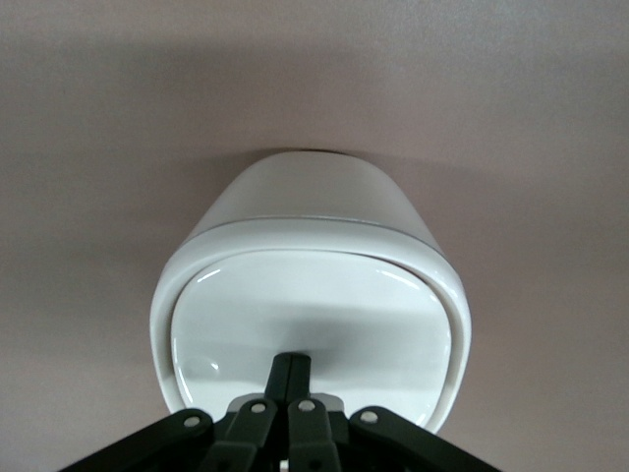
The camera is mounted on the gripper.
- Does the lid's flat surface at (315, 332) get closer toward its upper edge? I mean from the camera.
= Yes
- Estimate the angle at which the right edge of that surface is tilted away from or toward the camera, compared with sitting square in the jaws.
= 1° toward the camera
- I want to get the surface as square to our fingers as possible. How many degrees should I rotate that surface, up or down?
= Turn it 20° up
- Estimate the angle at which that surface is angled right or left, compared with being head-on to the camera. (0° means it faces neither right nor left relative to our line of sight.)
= 2° left
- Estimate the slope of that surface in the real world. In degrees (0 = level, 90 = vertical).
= 1°
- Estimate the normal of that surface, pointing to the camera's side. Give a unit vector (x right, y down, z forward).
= [-0.03, 0.46, -0.89]
